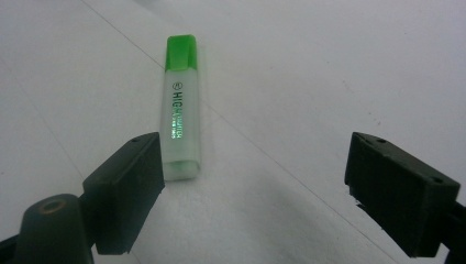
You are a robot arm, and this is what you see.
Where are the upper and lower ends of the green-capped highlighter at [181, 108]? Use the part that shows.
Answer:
[180, 34] and [182, 179]
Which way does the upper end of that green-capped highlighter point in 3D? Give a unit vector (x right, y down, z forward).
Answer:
[-0.12, -0.85, 0.51]
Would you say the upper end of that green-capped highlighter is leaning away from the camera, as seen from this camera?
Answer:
yes
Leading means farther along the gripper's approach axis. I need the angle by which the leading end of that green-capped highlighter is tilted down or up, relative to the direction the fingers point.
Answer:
41 degrees up
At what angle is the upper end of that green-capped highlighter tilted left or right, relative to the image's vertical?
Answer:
1 degree left
